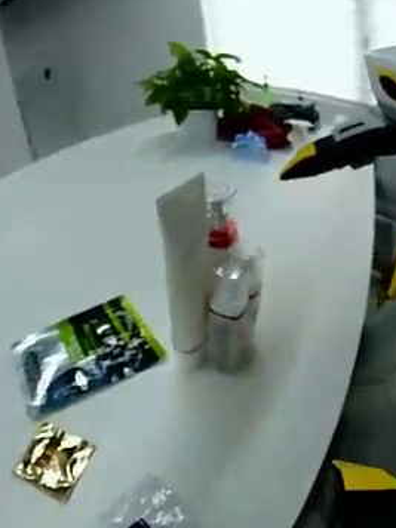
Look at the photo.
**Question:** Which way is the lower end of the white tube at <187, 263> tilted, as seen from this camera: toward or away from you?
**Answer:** Away from me

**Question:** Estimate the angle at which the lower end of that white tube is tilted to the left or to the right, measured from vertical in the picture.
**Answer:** To the right by 2°

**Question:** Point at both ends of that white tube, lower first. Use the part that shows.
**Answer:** <188, 352> and <183, 174>

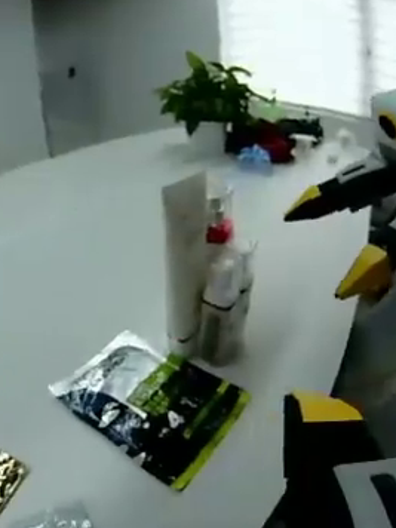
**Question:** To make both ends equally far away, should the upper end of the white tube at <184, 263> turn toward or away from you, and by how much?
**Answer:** Turn it away from me by 33°

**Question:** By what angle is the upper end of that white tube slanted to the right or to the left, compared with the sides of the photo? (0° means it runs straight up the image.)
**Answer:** To the right by 1°

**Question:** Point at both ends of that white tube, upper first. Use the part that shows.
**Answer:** <184, 172> and <182, 355>

